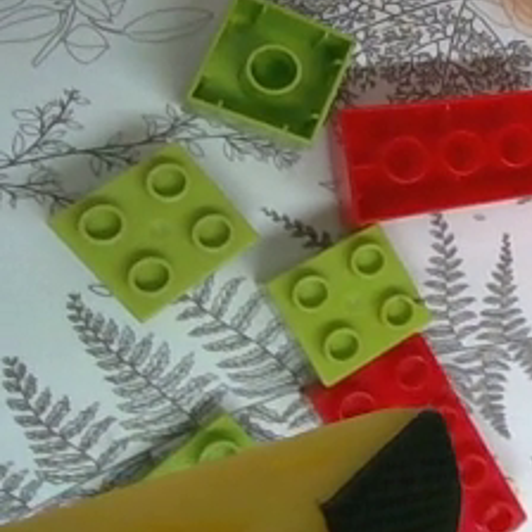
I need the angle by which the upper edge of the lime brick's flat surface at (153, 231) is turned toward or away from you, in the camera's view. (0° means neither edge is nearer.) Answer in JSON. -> {"direction": "away", "degrees": 4}
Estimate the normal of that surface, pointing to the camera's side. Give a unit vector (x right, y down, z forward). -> (0.11, -0.04, -0.99)
